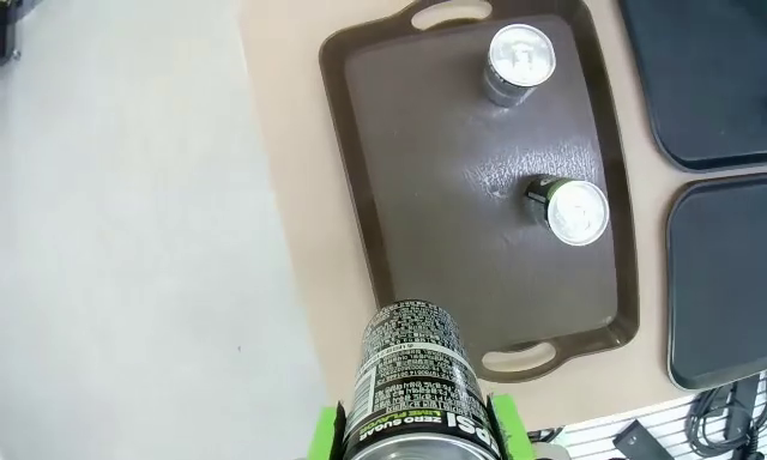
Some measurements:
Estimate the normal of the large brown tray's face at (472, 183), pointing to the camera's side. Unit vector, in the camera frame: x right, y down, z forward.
(-0.15, 0.16, -0.98)
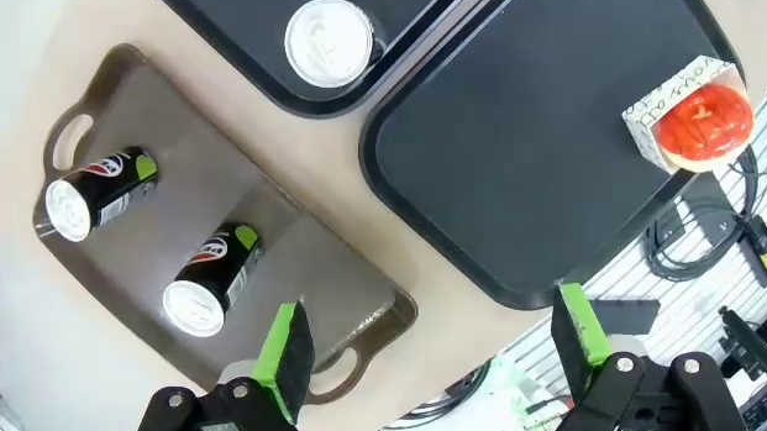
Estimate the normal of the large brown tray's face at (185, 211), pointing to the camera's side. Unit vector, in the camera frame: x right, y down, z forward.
(-0.06, 0.41, -0.91)
